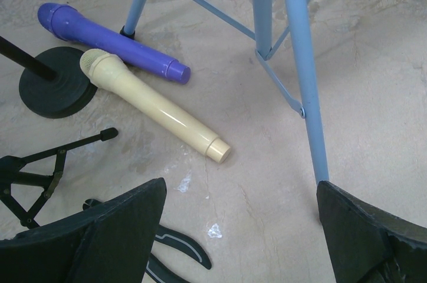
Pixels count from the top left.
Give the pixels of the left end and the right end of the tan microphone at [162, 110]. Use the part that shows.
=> [83, 53] and [227, 156]
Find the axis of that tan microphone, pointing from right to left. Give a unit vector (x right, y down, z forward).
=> [-0.78, -0.56, 0.27]
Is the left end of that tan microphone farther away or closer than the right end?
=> Farther away.
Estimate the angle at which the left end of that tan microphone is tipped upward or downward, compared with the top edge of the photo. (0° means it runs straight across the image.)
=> Up by 36°.
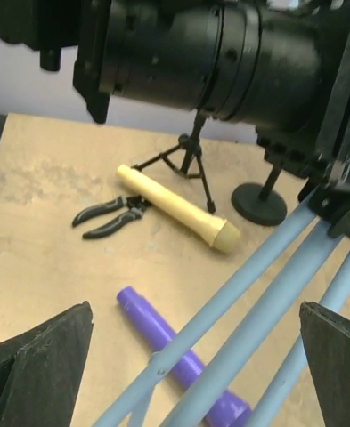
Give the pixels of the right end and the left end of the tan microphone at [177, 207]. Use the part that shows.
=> [236, 244] and [117, 169]
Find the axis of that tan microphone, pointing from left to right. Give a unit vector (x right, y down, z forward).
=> [0.78, 0.49, -0.39]
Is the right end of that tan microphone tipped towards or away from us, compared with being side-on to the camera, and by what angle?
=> Towards by 24°.
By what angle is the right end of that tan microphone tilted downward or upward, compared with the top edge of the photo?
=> Down by 32°.
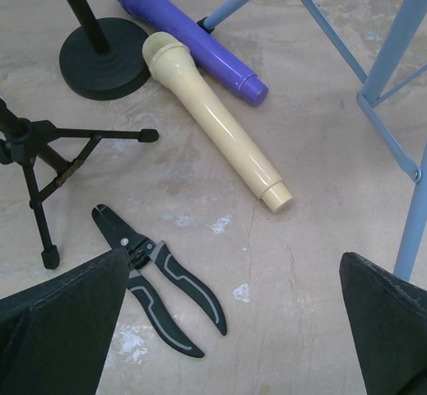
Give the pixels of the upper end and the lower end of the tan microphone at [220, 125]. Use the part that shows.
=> [149, 36] and [284, 205]
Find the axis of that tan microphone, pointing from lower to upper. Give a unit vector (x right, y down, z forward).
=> [-0.58, -0.77, 0.27]
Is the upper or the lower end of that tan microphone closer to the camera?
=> Lower.
